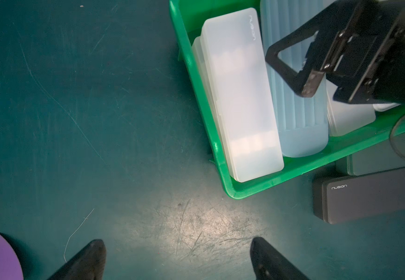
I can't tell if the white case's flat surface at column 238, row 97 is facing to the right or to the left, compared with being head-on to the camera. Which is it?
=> Right
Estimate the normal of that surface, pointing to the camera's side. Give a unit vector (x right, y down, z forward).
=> x=0.21, y=0.06, z=-0.98
